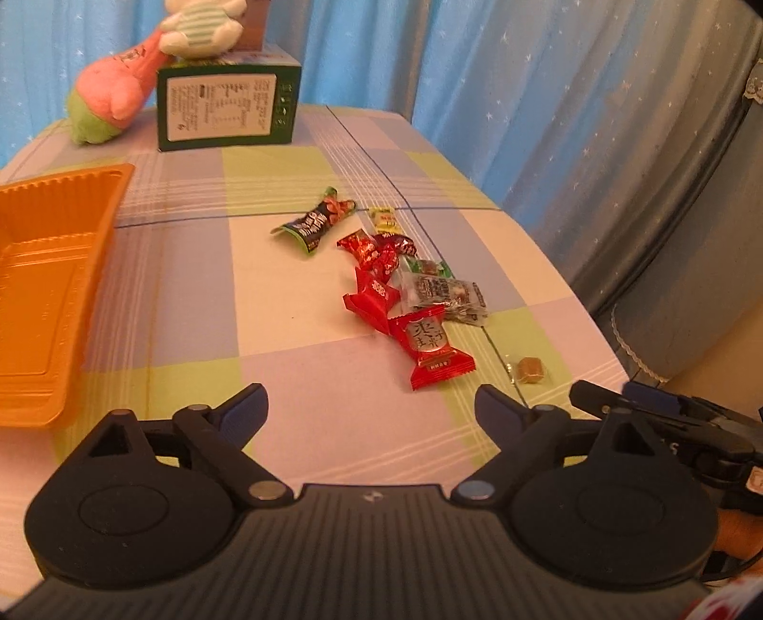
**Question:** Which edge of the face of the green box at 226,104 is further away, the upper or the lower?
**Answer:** Lower.

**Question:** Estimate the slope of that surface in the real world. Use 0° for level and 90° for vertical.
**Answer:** 86°.

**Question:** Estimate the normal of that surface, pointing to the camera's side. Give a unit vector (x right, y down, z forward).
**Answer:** [0.38, 0.72, -0.59]

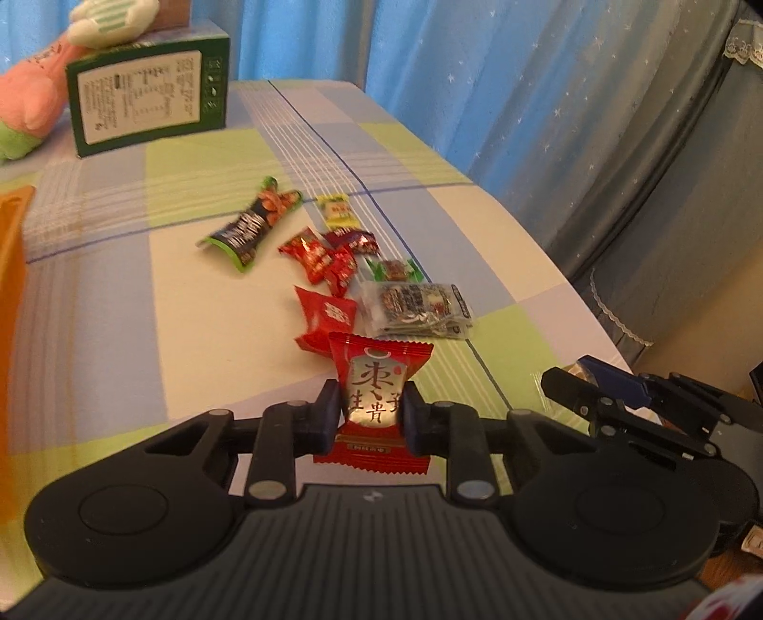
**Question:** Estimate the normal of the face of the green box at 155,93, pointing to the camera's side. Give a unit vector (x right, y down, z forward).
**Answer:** [0.49, 0.72, -0.49]

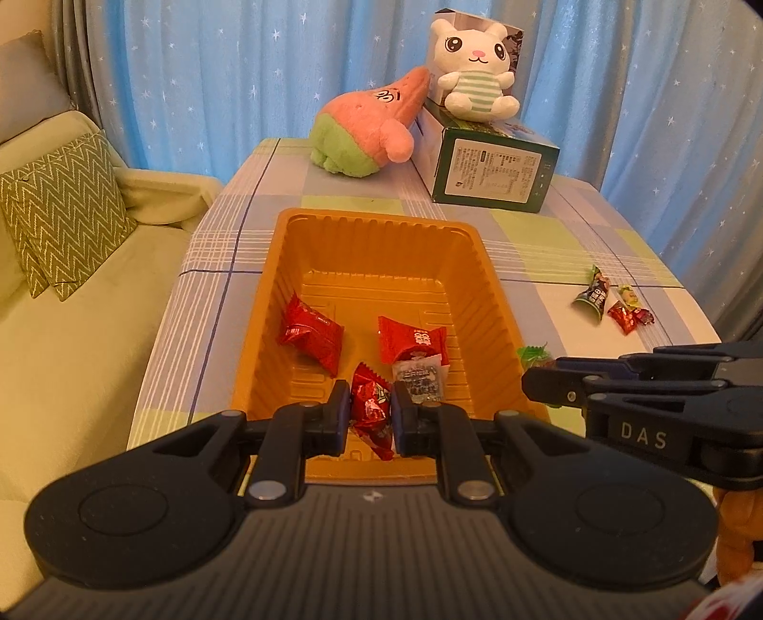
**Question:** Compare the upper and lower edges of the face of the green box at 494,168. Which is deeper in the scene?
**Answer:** Lower.

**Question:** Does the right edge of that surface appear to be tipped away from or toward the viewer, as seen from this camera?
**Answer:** Away.

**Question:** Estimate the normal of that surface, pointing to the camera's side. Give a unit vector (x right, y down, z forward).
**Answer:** [0.12, 0.69, -0.72]

